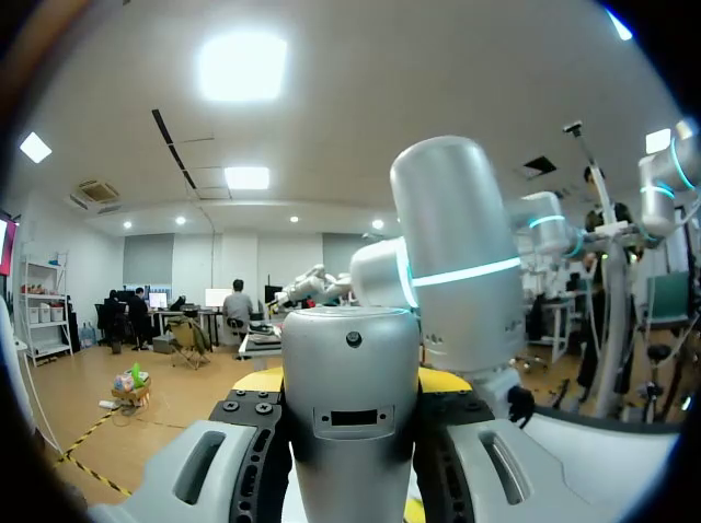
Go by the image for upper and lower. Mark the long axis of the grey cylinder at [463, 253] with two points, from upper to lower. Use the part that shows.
[430, 139] and [476, 371]
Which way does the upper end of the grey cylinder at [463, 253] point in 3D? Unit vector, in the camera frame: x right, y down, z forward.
x=-0.17, y=-0.98, z=0.10
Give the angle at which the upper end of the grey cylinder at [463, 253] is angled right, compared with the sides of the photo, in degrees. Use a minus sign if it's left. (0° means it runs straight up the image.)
-11
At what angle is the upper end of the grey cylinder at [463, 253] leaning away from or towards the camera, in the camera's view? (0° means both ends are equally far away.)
Away from the camera by 4 degrees
